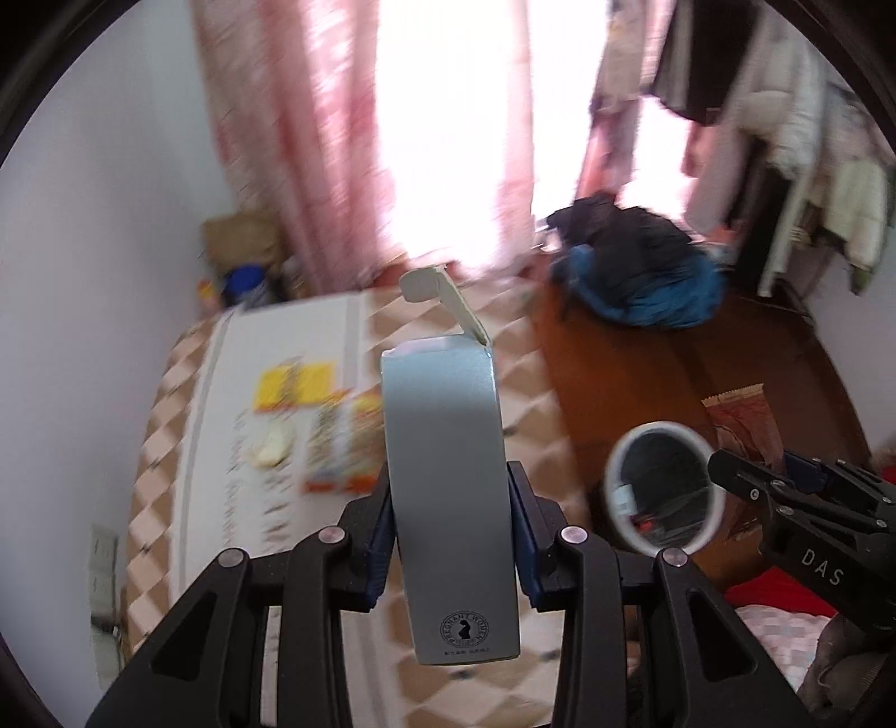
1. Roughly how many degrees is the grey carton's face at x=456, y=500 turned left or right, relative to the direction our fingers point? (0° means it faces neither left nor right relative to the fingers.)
left by 2°
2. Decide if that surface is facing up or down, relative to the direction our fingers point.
up
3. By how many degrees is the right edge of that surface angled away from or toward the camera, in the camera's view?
0°
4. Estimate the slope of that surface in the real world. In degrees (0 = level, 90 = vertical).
24°
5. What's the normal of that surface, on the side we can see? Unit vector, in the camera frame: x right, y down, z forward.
[-0.02, -0.22, -0.98]
